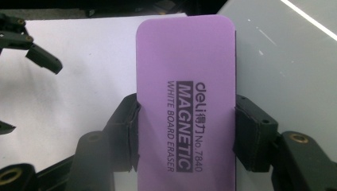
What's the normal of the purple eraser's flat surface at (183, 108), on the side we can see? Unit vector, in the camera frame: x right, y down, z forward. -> (-0.12, 0.04, -0.99)
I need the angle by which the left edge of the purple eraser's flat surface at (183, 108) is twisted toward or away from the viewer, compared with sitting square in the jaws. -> 7 degrees away from the viewer.
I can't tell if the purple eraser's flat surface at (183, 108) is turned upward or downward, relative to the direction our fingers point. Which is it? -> Upward.
